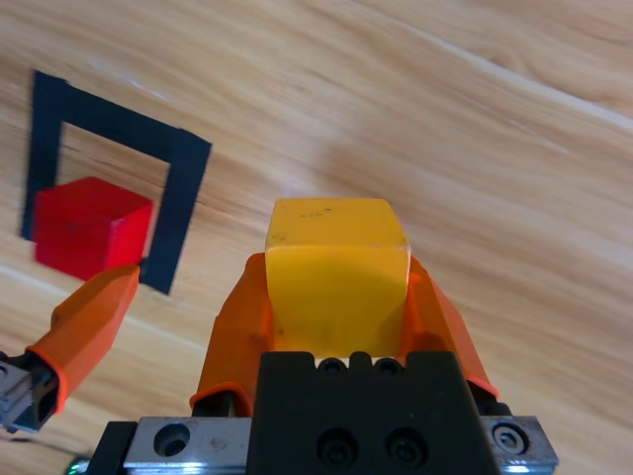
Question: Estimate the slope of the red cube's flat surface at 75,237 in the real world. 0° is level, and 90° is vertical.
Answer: 1 degree

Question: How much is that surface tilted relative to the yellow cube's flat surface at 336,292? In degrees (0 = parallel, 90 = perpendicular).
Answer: 6 degrees

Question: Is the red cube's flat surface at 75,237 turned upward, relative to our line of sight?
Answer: No

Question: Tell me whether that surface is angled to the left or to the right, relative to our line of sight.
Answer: Left

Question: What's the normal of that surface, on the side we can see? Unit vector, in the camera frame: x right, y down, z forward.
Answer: x=-0.11, y=0.36, z=-0.93

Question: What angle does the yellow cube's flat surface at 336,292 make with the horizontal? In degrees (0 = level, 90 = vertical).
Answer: 7 degrees

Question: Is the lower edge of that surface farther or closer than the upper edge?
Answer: Farther

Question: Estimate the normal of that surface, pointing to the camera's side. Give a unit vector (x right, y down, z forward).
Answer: x=-0.01, y=0.41, z=-0.91

